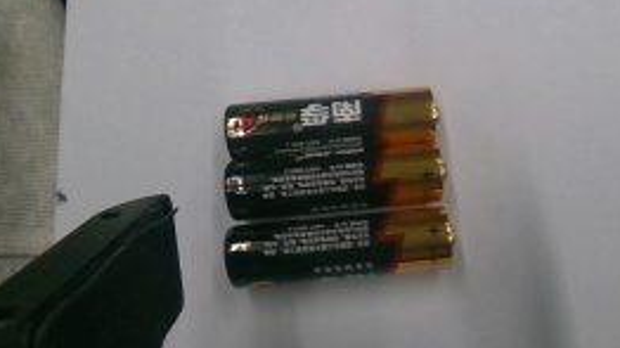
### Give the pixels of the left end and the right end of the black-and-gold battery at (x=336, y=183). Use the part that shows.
(x=225, y=190) and (x=444, y=176)

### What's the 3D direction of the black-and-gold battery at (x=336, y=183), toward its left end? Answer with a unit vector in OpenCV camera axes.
[-0.99, 0.07, 0.09]

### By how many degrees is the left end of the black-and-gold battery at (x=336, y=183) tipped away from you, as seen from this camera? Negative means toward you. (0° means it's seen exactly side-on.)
3

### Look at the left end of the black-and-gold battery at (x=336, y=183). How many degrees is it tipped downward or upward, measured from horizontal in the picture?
4 degrees downward

